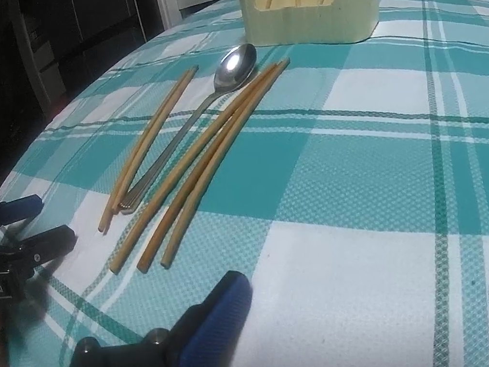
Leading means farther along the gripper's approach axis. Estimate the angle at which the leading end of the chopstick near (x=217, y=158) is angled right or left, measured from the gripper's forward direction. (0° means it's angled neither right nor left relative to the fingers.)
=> 4° right
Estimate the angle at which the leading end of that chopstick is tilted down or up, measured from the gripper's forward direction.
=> 31° up
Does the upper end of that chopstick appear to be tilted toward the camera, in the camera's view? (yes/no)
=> no
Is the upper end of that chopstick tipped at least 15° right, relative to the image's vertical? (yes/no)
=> yes
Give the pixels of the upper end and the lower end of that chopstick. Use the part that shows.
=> (x=286, y=57) and (x=163, y=266)
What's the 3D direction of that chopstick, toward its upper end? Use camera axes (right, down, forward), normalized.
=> [0.34, -0.72, 0.61]
